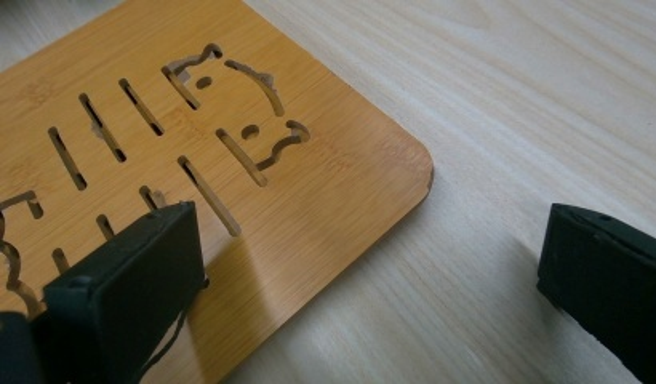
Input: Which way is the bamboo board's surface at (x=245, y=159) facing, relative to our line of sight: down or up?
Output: up
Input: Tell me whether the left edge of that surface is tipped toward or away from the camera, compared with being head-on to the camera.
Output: away
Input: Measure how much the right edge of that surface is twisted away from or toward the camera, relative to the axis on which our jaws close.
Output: 6° toward
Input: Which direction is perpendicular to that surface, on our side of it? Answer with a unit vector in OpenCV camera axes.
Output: [-0.13, -0.39, -0.91]
